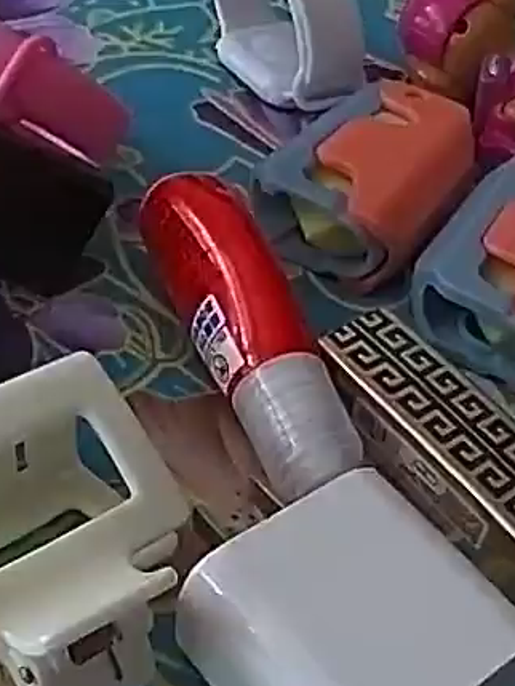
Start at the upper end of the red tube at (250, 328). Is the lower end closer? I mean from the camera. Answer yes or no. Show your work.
Ends: lower (324, 486); upper (169, 174)
Axis, upper to lower (right, down, forward): [0.38, 0.78, -0.49]
Result: Yes.
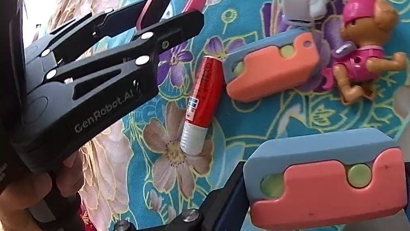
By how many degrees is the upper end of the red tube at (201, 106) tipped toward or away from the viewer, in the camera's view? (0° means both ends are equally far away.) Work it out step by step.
Ends: upper (217, 58); lower (188, 155)
Axis, lower to upper (right, down, forward): [0.29, -0.95, -0.14]
Result: Toward by 6 degrees.
